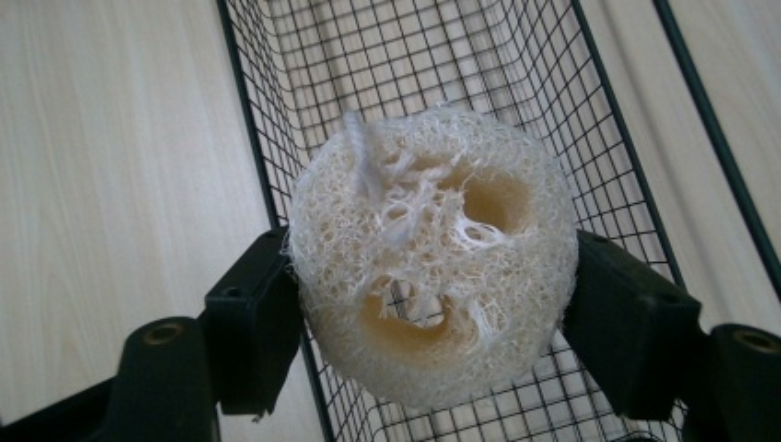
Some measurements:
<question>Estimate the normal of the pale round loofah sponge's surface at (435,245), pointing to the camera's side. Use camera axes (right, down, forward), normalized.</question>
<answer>[0.02, -0.04, -1.00]</answer>
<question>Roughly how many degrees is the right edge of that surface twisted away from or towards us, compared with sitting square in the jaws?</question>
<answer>0°.</answer>
